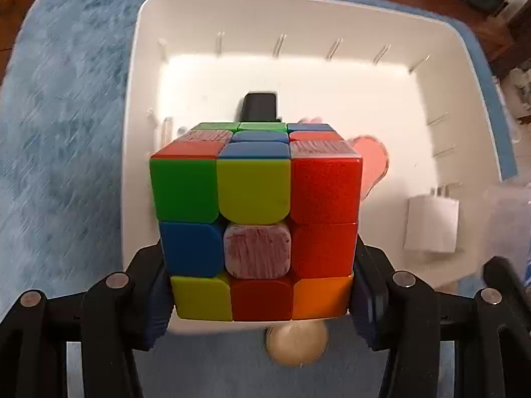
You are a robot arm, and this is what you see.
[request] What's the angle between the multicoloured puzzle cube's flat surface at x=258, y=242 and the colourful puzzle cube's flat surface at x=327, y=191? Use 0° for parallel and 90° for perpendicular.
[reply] 1 deg
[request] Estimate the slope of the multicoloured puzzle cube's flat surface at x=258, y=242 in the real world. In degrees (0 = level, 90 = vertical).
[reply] 31 deg
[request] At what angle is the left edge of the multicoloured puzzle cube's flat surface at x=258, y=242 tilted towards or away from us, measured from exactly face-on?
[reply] 1 deg away
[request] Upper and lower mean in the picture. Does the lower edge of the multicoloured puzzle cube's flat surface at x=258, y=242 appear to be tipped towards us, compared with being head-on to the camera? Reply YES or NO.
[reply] NO
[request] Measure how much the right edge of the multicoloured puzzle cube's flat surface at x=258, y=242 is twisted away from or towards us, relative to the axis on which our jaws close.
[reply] 2 deg towards
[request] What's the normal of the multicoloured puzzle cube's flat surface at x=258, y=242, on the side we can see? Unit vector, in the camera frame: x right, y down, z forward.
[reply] [0.00, 0.38, -0.93]
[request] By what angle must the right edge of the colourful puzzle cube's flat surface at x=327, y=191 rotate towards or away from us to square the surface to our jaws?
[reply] turn it 2 deg away from us
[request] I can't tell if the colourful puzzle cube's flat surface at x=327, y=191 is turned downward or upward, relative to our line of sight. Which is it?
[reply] down
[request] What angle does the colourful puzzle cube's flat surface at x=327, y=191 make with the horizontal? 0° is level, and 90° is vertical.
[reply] 31 deg
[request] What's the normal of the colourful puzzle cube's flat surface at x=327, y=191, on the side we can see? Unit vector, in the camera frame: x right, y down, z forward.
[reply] [0.01, 0.39, -0.92]
